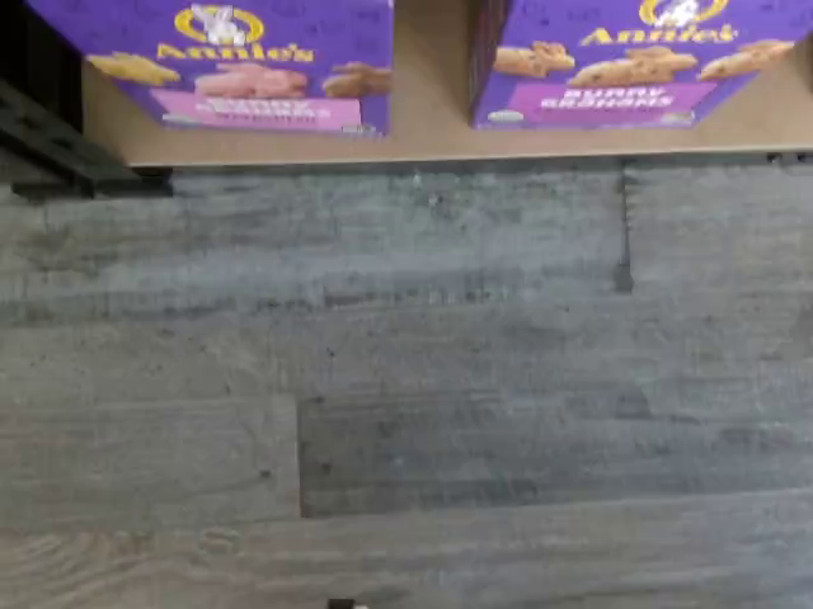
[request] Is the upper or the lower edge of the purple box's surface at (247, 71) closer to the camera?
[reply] Upper.
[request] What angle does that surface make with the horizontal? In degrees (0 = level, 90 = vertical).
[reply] 88°.
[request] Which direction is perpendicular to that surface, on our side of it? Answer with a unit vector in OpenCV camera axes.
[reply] [-0.01, 1.00, -0.04]
